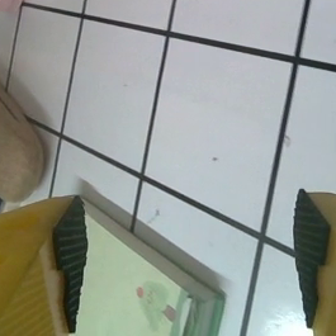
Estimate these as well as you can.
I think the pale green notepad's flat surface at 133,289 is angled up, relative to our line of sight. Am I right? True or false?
false
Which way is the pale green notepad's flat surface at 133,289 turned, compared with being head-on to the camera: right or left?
left
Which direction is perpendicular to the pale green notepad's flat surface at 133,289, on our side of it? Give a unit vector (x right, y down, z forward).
(-0.75, 0.11, -0.66)
